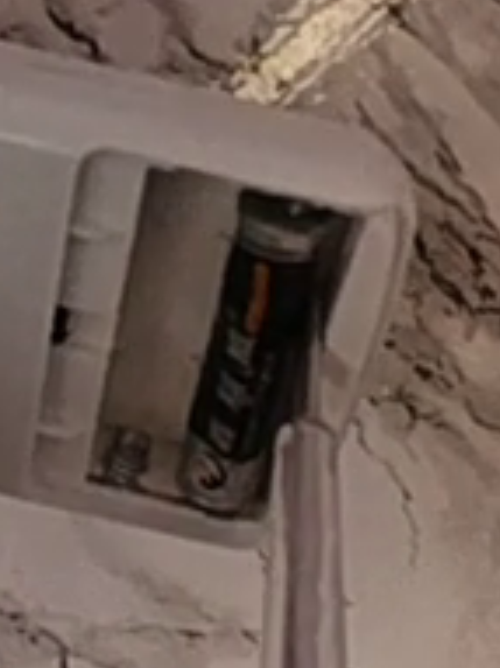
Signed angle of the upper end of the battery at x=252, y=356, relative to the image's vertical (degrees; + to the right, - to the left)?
16

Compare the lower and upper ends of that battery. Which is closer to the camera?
upper

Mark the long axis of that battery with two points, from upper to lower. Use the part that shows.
x=297, y=201 and x=208, y=511

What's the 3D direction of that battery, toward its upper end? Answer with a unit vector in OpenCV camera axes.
x=0.22, y=-0.78, z=-0.59

